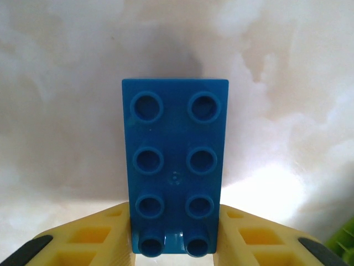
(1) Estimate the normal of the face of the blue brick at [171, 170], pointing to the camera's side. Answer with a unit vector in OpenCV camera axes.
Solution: [-0.02, 0.23, -0.97]
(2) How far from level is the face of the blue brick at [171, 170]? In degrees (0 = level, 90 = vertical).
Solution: 8°
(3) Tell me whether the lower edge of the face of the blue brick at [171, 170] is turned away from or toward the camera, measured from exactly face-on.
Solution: away
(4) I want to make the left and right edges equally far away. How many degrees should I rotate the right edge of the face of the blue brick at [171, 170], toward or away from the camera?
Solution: turn it away from the camera by 3°
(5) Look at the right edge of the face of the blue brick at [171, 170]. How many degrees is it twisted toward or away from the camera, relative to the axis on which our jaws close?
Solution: toward by 2°
